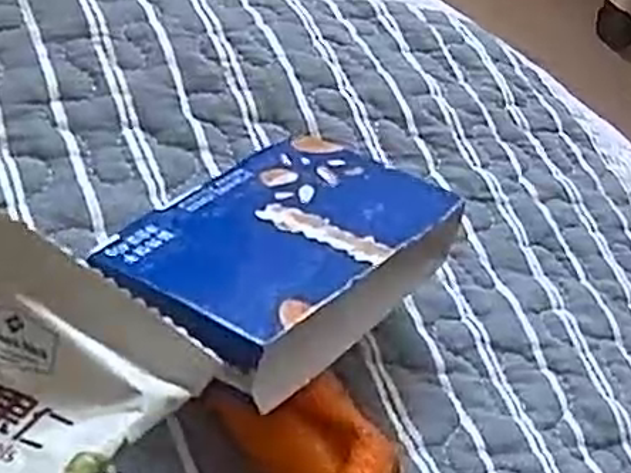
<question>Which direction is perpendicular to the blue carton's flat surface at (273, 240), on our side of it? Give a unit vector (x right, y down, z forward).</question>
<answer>(0.07, -0.83, -0.55)</answer>
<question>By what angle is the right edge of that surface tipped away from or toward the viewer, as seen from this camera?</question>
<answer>4° away from the viewer.</answer>
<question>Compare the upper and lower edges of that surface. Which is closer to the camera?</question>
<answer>The lower edge.</answer>
